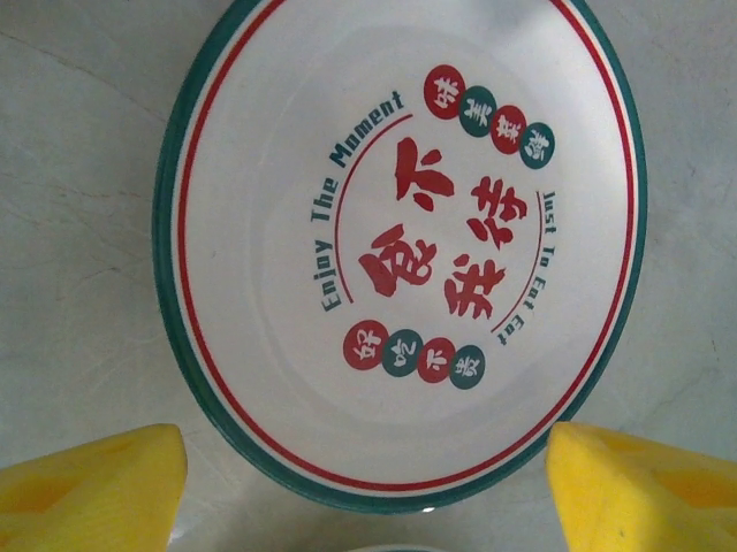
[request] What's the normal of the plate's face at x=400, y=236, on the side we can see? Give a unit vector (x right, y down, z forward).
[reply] (0.45, 0.14, -0.88)
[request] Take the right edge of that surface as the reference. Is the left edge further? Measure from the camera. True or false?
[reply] false
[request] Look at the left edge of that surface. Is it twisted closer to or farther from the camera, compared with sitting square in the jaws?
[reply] closer
